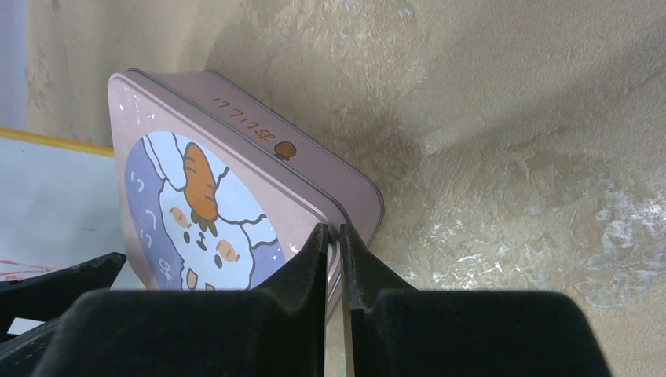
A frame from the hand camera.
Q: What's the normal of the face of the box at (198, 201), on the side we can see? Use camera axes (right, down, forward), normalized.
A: (-0.54, 0.35, -0.76)
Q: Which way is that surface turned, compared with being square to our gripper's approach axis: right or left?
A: left
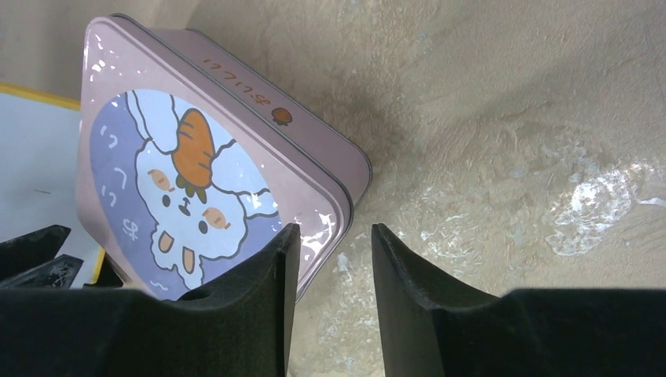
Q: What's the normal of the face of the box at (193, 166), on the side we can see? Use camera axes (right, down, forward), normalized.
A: (-0.41, 0.37, -0.83)
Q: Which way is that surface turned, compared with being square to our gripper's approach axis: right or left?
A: left
